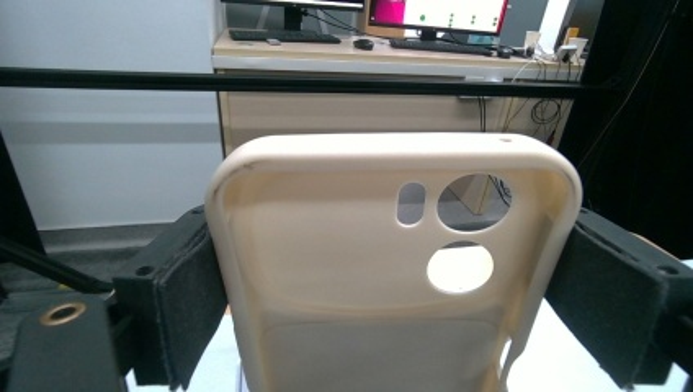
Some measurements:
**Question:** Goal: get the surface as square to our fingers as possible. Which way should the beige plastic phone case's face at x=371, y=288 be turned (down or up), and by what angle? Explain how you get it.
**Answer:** Normal (right, down, forward): x=0.07, y=0.39, z=-0.92
Fingers: x=0.01, y=-0.32, z=0.95
Result: Turn it up by 4 deg.

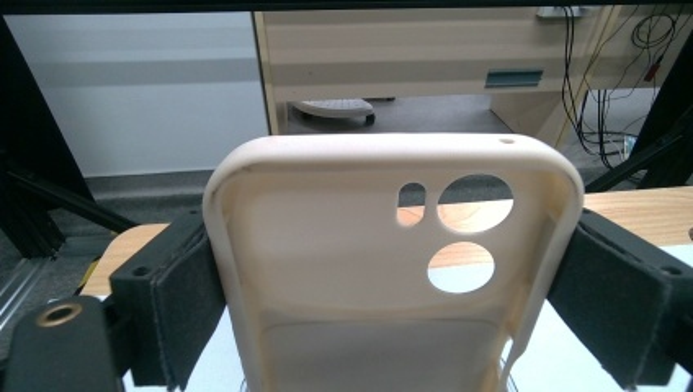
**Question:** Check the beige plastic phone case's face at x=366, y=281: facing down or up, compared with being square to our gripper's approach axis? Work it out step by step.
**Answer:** Normal (right, down, forward): x=0.06, y=0.49, z=-0.87
Fingers: x=0.01, y=-0.32, z=0.95
Result: Down.

